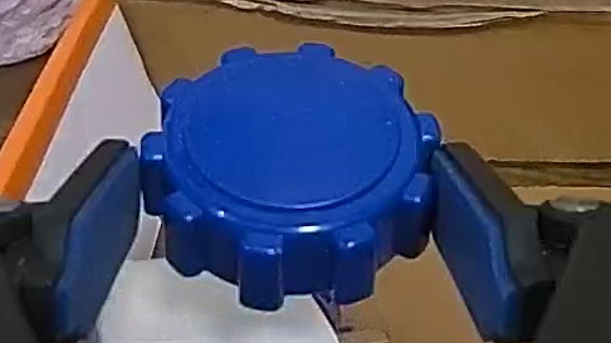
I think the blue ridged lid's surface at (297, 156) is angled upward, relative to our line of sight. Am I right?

yep

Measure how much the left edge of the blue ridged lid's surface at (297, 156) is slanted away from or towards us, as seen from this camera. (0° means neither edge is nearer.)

away by 4°

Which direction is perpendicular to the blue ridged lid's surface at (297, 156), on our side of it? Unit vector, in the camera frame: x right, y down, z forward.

[-0.05, -0.68, -0.73]

